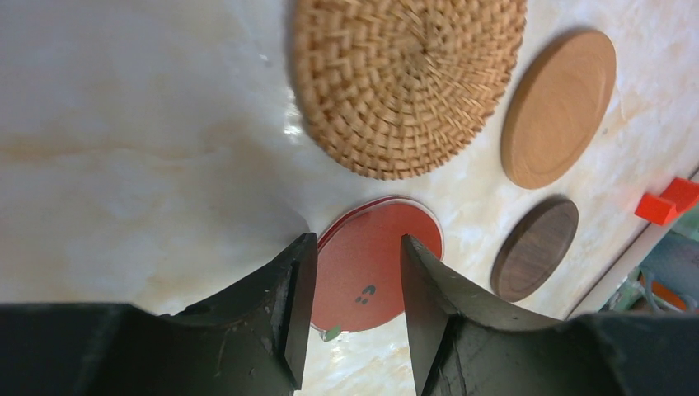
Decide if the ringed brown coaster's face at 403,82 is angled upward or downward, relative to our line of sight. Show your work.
Normal (right, down, forward): (0.50, 0.44, -0.75)
Result: Downward.
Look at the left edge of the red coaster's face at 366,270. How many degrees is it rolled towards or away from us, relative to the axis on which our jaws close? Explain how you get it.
Normal (right, down, forward): (0.49, 0.44, -0.75)
Line between the fingertips: (1.00, 0.00, -0.02)
Result: Towards us by 30°.
